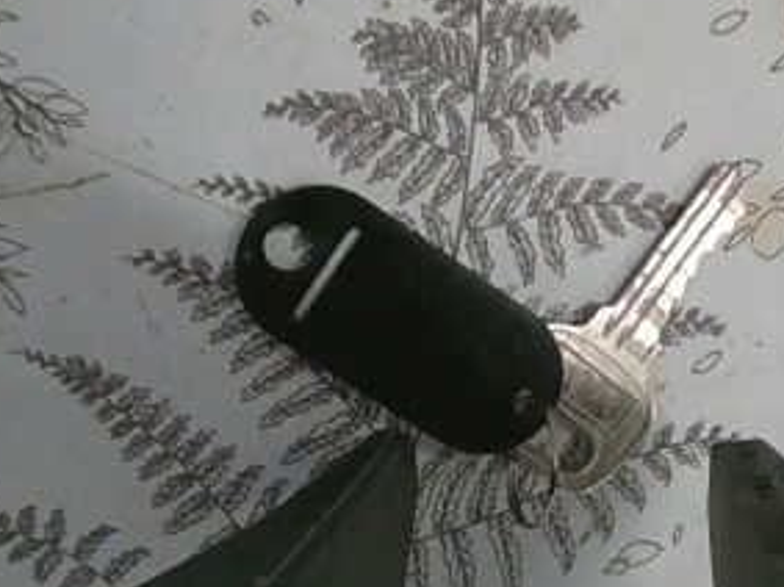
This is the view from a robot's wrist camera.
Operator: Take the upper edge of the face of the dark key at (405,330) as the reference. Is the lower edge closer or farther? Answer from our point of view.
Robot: Farther
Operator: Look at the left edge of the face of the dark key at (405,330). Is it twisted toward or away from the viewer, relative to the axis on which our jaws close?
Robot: Toward
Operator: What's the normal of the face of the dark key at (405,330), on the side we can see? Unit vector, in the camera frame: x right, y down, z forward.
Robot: (0.09, 0.13, -0.99)
